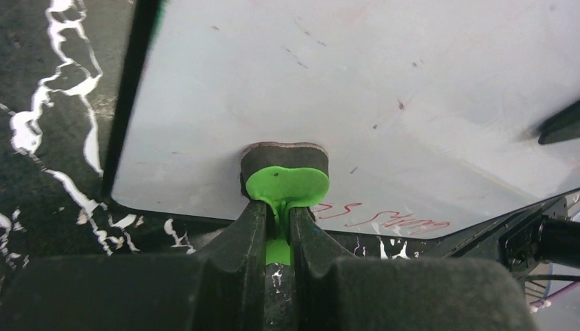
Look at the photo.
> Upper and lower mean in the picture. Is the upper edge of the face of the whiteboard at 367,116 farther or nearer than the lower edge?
Nearer.
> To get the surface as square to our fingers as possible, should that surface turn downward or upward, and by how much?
Turn it 8° upward.
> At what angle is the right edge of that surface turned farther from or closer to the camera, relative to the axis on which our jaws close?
6° farther from the camera.
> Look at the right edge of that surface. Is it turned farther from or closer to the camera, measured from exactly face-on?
Farther from the camera.
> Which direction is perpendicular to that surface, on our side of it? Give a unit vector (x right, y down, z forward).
x=0.12, y=0.84, z=-0.53
